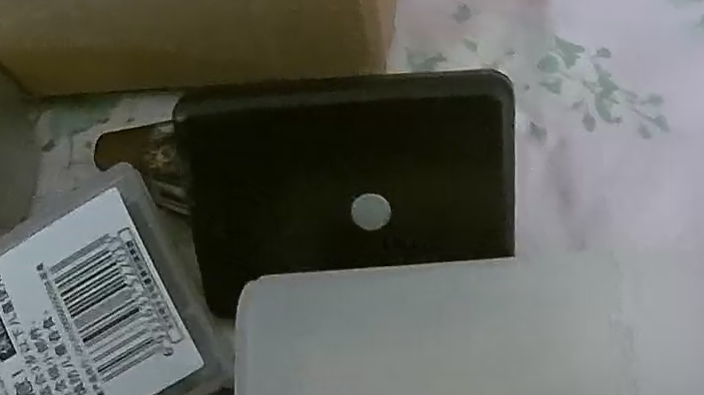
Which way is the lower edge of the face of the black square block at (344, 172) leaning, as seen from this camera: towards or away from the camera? away
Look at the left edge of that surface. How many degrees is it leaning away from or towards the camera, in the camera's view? 6 degrees away
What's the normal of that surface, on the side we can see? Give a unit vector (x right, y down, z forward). x=-0.09, y=0.25, z=-0.97
